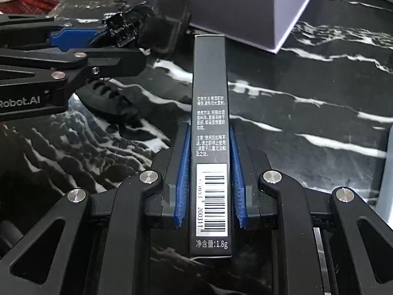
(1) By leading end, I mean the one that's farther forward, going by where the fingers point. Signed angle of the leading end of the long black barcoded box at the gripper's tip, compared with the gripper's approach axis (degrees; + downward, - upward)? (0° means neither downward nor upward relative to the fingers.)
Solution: -37
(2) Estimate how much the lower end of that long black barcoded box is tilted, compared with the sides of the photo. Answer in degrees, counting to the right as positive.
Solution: 0
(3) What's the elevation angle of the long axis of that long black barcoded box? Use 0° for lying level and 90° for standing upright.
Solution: 4°
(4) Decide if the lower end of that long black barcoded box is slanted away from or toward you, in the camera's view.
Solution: toward
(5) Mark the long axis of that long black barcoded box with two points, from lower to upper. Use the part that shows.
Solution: <210, 257> and <209, 34>
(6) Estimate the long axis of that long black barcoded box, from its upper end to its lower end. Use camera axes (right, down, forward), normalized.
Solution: [-0.02, 0.95, -0.32]
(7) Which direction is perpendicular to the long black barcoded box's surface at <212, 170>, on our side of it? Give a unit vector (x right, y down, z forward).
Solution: [-0.10, -0.32, -0.94]
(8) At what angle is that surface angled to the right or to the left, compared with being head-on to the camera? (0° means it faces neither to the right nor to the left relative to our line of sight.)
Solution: left by 3°
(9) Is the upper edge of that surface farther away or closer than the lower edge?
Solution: farther away
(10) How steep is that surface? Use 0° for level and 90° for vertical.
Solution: 9°
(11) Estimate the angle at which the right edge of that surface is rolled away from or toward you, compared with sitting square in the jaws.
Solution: toward by 3°
